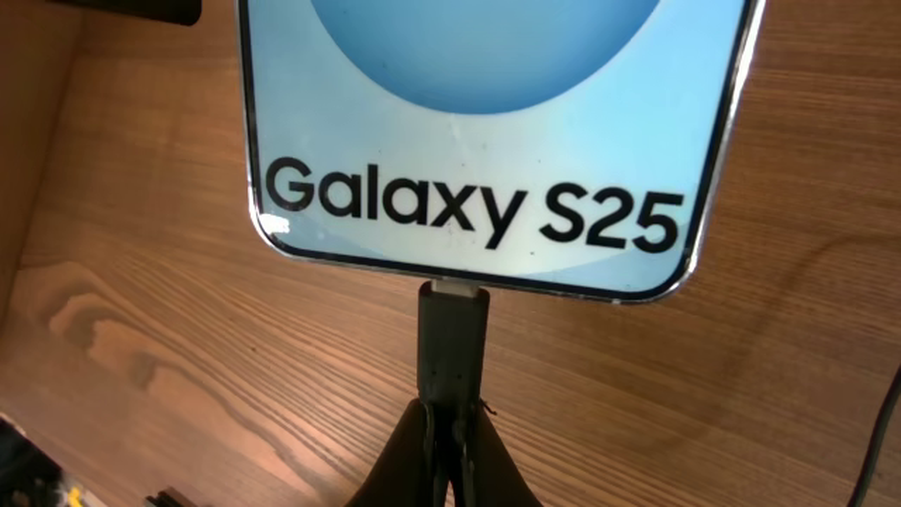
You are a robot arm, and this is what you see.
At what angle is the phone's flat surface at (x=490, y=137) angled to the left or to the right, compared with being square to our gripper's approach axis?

Left by 11 deg

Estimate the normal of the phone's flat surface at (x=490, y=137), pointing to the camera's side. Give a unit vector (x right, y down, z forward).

[-0.18, 0.26, -0.95]

